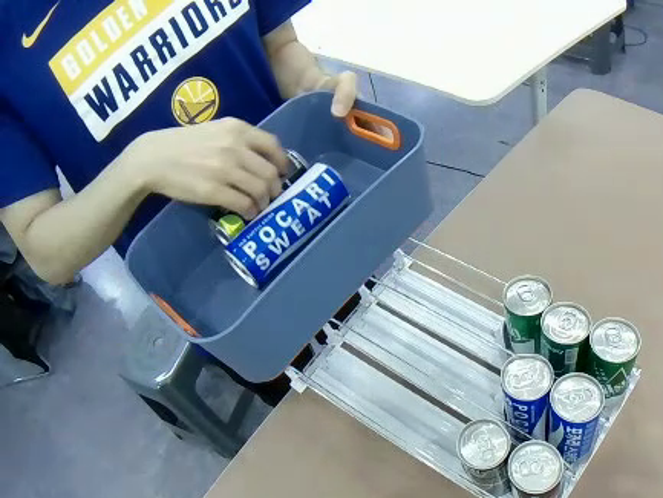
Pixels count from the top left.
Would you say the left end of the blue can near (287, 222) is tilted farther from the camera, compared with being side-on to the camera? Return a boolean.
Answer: false
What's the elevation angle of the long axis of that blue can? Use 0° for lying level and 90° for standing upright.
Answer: 0°
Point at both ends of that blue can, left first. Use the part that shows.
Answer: (238, 272) and (339, 175)
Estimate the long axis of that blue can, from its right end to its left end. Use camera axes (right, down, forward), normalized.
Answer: (-0.67, 0.67, -0.30)
